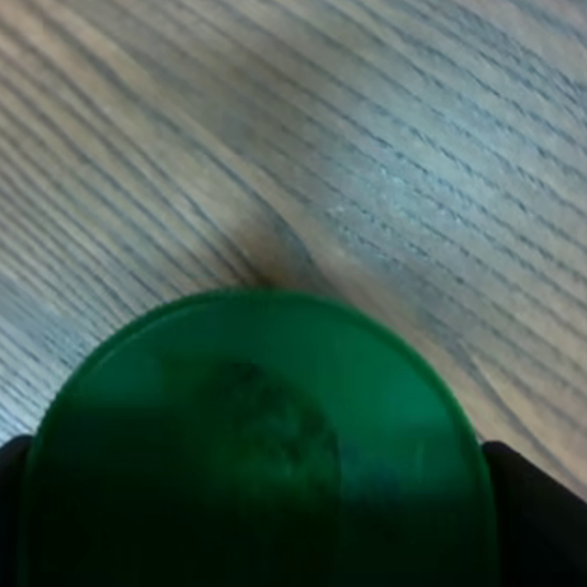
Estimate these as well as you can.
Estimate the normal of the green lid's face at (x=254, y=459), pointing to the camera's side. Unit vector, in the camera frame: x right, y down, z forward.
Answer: (0.00, -0.12, -0.99)
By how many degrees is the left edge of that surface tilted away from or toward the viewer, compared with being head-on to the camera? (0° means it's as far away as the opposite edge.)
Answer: Away from the viewer by 3 degrees
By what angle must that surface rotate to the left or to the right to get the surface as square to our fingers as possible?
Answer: Turn it to the right by 1 degree
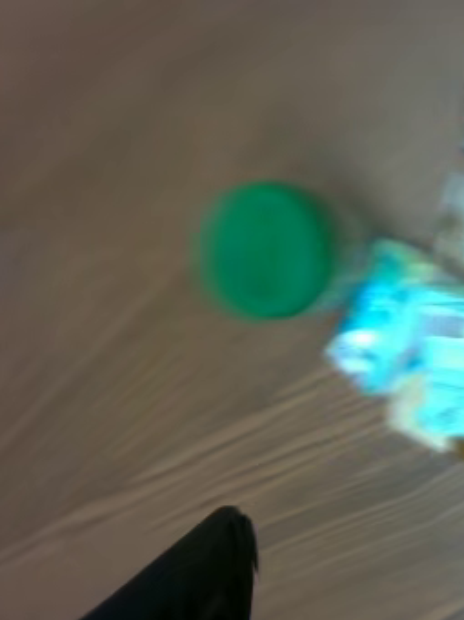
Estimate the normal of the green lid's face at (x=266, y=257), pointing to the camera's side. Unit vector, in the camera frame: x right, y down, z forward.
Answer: (-0.53, 0.11, -0.84)
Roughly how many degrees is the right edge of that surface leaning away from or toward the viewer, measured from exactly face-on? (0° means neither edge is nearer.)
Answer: Toward the viewer by 29 degrees
